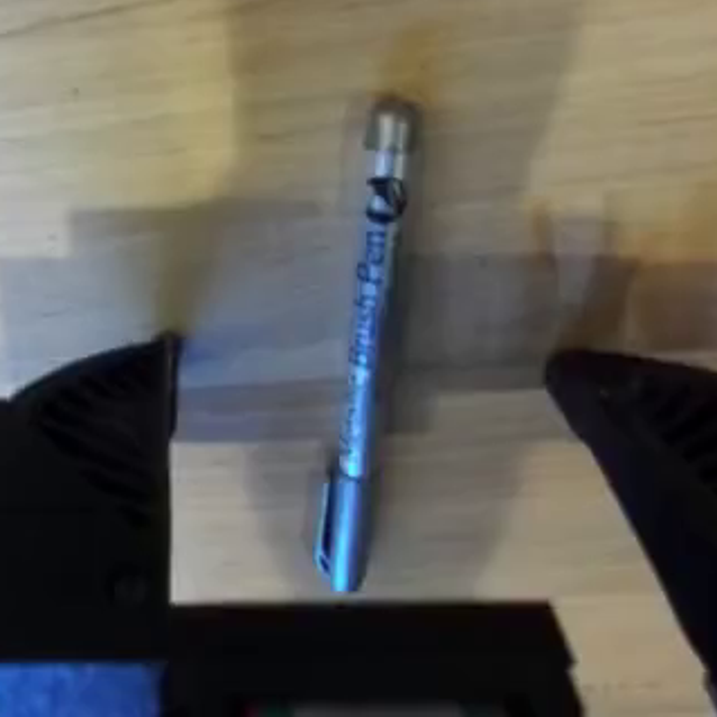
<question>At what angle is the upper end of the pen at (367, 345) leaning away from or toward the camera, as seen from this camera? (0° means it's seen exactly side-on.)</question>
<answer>37° toward the camera.</answer>
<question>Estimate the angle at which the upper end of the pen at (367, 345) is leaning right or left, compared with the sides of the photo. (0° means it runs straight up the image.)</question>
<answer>7° right.</answer>
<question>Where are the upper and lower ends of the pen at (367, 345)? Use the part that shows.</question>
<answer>(398, 98) and (337, 592)</answer>
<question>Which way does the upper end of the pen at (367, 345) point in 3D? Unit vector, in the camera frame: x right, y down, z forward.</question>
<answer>[0.10, -0.82, -0.56]</answer>
